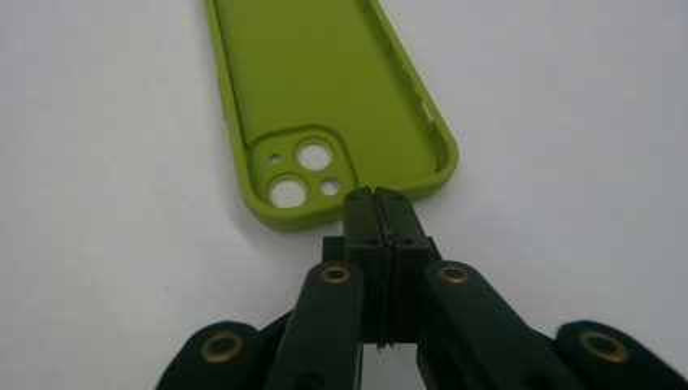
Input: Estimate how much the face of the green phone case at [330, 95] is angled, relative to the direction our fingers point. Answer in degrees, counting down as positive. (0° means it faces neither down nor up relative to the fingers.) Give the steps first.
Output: Normal (right, down, forward): (0.09, -0.44, -0.89)
Fingers: (-0.01, -0.31, 0.95)
Result: -44
